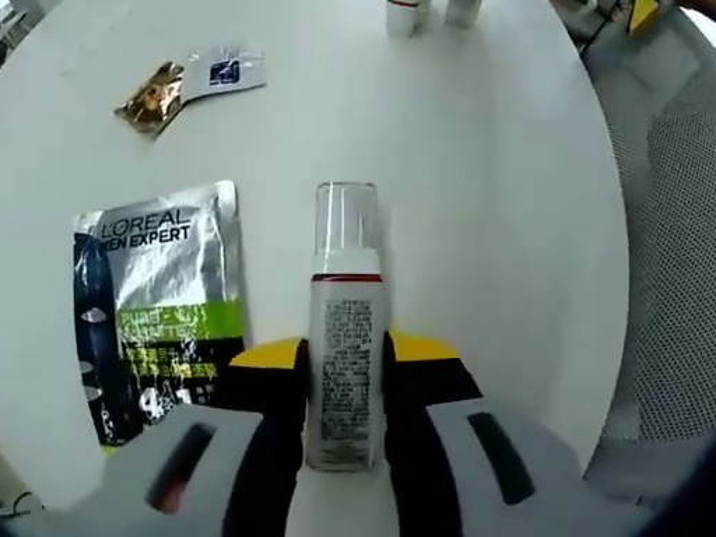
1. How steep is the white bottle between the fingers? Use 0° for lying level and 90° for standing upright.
3 degrees
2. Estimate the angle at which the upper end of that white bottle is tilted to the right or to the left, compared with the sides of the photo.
0 degrees
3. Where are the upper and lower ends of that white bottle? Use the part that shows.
(x=345, y=183) and (x=343, y=471)
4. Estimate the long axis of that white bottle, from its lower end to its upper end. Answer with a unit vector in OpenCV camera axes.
x=-0.02, y=-0.97, z=0.23
